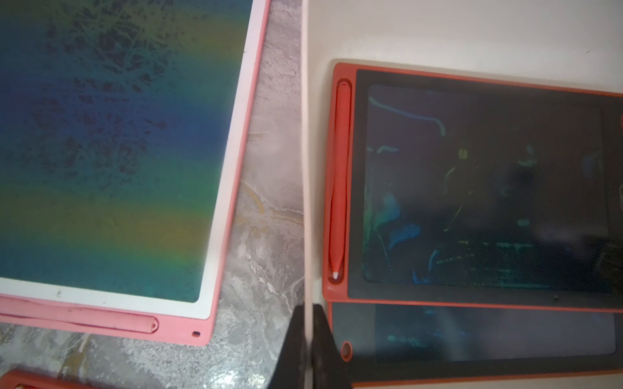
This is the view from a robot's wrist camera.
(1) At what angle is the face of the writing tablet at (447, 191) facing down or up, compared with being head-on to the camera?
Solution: up by 2 degrees
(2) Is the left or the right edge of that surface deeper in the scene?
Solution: right
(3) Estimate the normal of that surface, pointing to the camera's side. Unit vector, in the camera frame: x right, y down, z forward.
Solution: x=0.10, y=-0.01, z=-1.00
